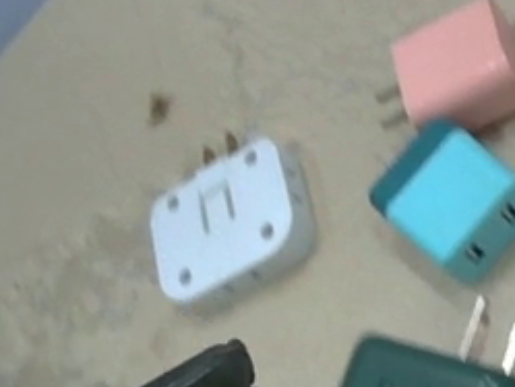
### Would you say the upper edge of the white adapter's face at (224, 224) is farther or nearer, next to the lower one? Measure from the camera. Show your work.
Normal (right, down, forward): x=-0.59, y=-0.45, z=-0.68
Result: farther

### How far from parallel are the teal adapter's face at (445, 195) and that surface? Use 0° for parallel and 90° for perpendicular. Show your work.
Normal (right, down, forward): x=-0.55, y=-0.38, z=-0.74
Other normal: x=-0.59, y=-0.45, z=-0.68
Result: 6°

